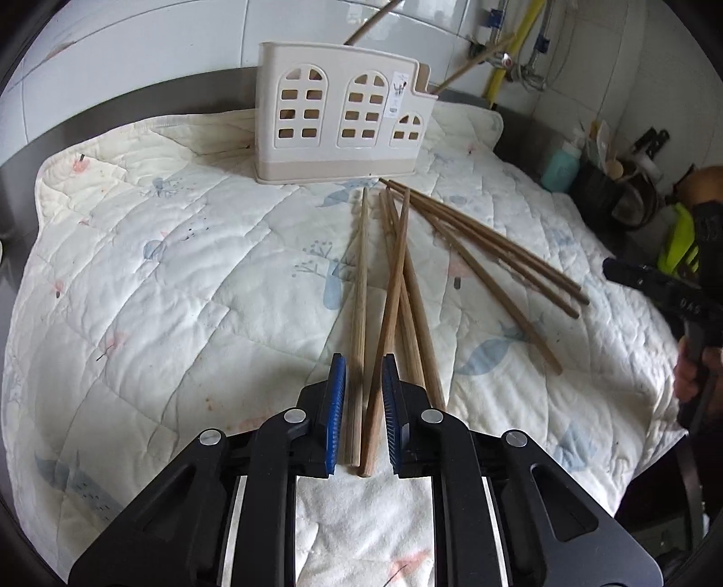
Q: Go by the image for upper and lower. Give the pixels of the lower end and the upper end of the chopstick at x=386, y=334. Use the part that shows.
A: x=359, y=476 and x=408, y=189
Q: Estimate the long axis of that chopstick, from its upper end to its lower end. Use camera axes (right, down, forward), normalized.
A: x=-0.19, y=0.73, z=-0.66
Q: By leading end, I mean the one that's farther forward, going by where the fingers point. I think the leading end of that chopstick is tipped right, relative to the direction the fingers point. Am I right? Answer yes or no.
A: yes
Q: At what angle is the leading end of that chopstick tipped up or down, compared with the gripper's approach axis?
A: 32 deg up
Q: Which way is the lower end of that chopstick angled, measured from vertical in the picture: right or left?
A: left
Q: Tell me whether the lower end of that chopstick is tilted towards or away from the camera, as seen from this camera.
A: towards the camera
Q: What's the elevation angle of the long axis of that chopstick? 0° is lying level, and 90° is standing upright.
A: 0 deg
